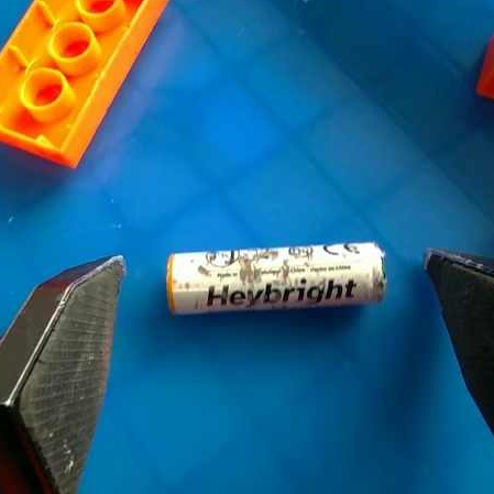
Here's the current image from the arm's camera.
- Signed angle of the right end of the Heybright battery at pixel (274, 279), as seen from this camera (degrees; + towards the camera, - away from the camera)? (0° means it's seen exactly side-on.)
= -3
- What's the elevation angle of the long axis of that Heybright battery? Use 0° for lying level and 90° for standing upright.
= 0°
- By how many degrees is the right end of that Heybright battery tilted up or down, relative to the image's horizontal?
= 3° up
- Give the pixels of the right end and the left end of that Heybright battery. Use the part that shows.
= (386, 272) and (166, 286)
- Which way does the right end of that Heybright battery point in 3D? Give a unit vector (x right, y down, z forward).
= [1.00, -0.06, 0.00]
